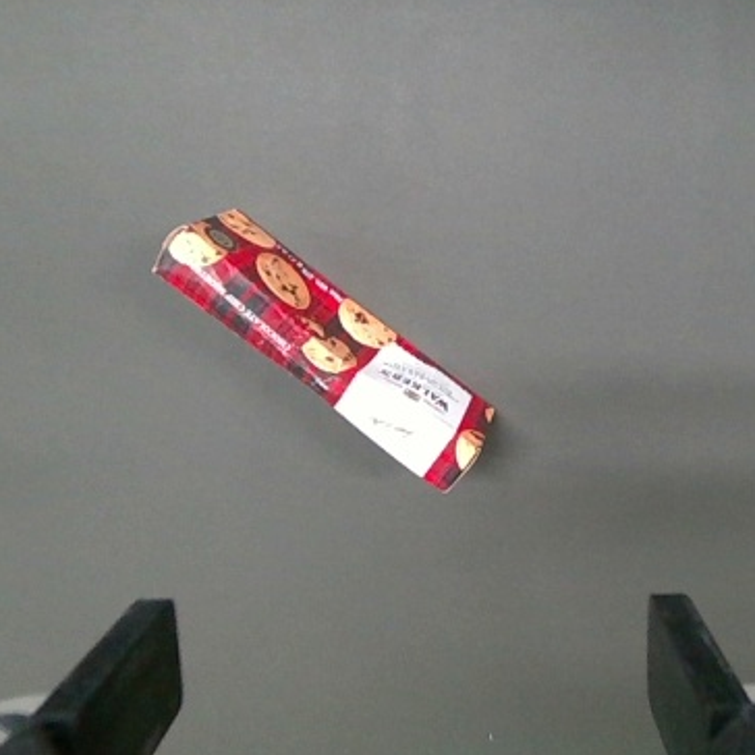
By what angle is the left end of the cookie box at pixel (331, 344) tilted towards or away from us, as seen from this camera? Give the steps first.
Ends: left (178, 224); right (477, 457)
Axis, right to left (right, down, forward): x=-0.78, y=-0.61, z=-0.08
Result: Towards by 1 deg
